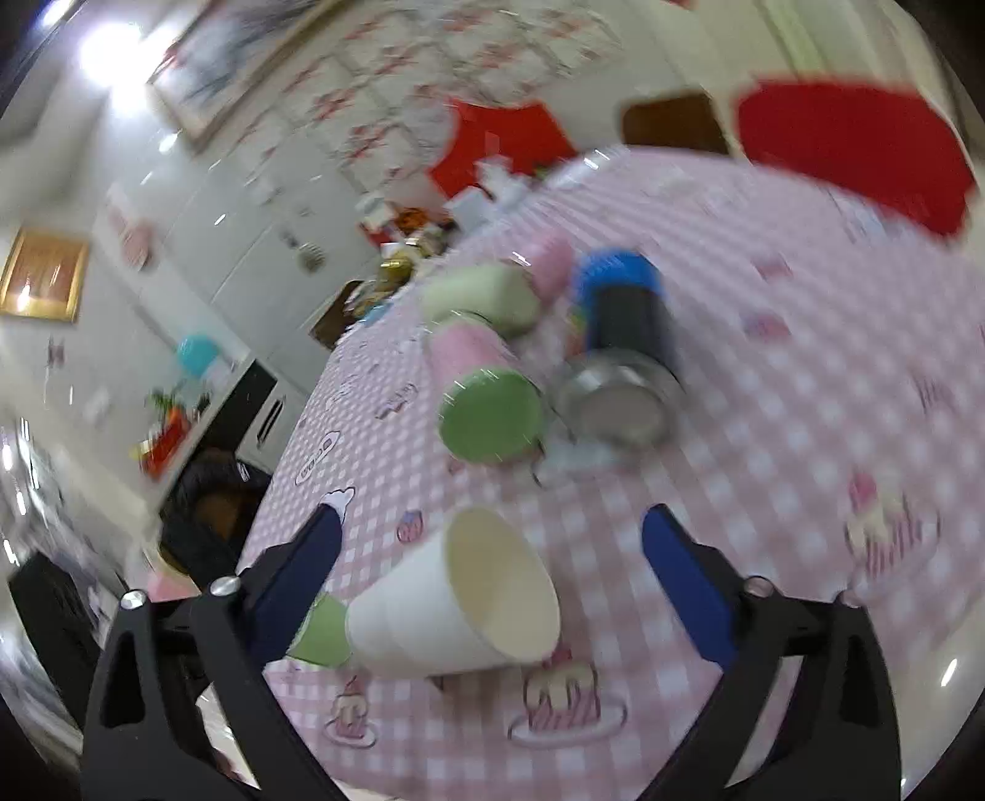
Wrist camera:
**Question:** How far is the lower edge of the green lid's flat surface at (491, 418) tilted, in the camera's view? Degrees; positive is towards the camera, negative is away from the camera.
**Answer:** -28

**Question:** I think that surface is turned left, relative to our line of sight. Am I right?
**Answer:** Nope.

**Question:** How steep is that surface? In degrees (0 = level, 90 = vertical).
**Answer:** 85°.

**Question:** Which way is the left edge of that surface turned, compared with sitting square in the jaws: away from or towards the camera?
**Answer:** Towards.

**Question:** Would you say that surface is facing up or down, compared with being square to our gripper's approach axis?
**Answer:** Down.

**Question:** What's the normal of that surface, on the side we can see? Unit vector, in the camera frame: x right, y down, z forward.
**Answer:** x=0.22, y=0.41, z=-0.88

